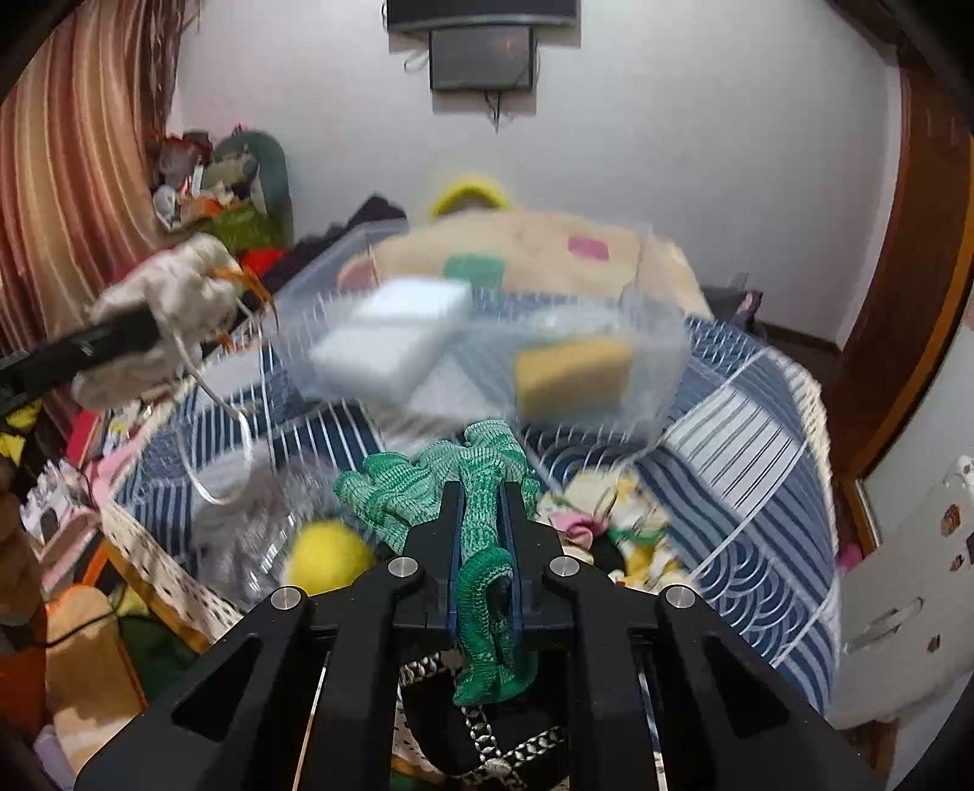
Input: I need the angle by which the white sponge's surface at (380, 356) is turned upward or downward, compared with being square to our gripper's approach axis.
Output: down by 37°
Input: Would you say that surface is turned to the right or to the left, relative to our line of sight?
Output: left
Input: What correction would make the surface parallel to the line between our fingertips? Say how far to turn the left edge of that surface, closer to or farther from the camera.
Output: turn it closer to the camera by 14°
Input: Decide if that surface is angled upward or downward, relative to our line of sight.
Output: down
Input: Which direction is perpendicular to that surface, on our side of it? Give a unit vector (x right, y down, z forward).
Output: (-0.23, 0.74, -0.63)
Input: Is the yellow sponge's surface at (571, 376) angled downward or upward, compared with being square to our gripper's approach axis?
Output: down
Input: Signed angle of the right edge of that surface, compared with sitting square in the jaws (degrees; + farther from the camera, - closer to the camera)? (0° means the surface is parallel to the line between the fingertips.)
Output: -15
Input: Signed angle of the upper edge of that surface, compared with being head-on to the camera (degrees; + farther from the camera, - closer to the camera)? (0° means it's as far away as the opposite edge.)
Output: -46
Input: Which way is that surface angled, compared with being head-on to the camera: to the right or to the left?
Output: left
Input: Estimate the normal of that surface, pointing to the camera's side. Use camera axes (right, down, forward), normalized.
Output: (-0.25, 0.75, -0.62)
